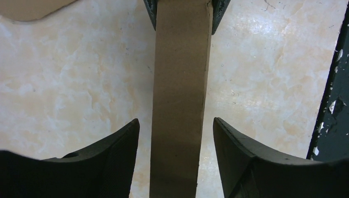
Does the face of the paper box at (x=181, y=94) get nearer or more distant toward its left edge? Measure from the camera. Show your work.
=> Normal (right, down, forward): [-0.26, 0.20, -0.94]
Result: more distant
